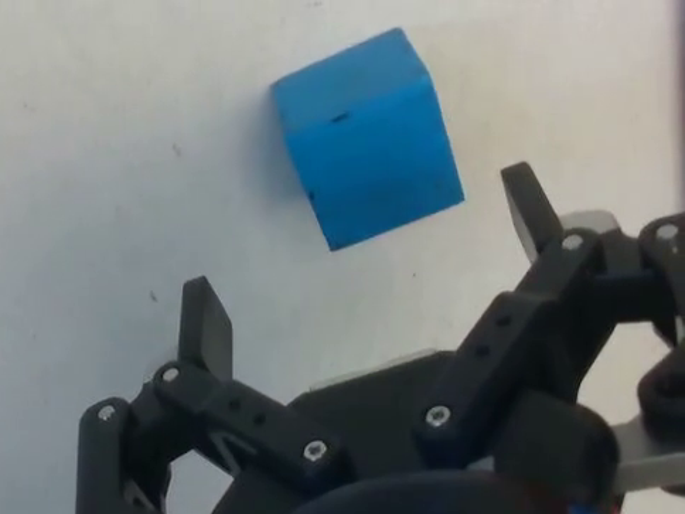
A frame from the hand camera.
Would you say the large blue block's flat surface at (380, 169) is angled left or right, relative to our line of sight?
right
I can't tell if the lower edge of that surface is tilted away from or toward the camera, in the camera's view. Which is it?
away
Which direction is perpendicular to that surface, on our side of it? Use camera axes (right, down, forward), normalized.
(0.13, 0.55, -0.83)
